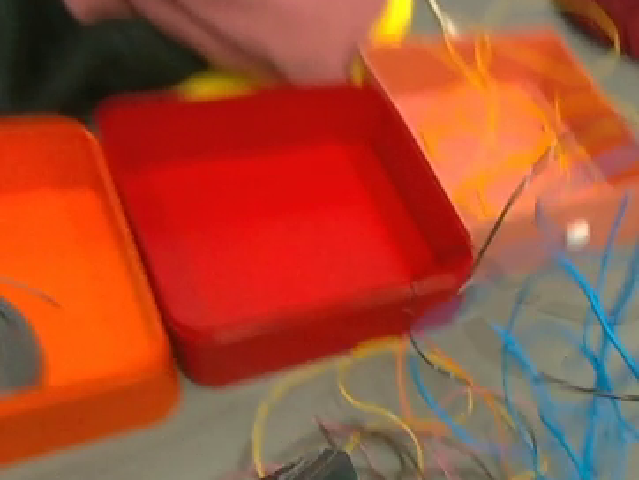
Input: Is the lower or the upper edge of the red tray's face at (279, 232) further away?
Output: the upper edge
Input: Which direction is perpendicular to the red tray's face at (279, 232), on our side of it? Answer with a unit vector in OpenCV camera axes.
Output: [0.04, -0.66, -0.75]
